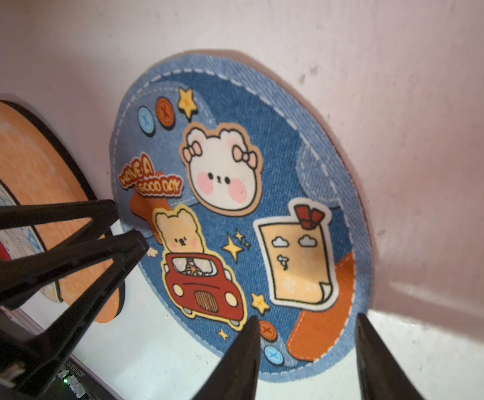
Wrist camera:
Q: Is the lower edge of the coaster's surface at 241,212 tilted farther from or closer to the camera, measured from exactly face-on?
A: farther
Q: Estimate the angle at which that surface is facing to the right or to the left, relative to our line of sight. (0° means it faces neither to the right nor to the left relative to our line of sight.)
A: left by 43°
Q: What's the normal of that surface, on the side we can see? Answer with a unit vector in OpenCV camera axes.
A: (-0.64, 0.32, -0.70)
